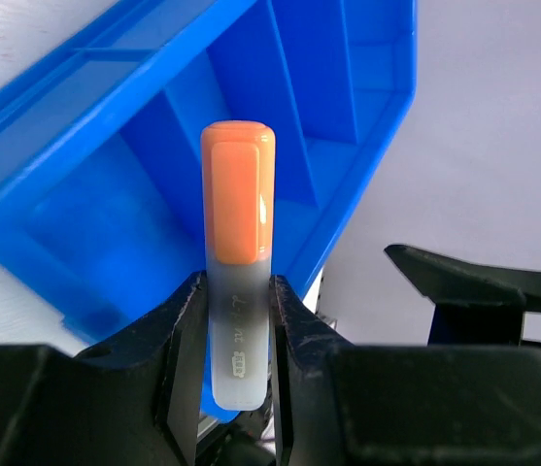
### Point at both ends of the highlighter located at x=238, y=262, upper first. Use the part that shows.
x=237, y=121 and x=240, y=410

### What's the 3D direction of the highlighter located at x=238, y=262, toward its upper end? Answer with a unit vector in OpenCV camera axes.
[0.03, -0.90, -0.43]

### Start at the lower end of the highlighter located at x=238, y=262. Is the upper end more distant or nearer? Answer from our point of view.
nearer

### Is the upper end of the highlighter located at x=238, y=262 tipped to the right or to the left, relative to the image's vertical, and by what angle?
1 deg to the left

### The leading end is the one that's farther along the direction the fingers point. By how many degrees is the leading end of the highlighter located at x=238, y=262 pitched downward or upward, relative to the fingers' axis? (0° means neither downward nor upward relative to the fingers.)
65 deg upward

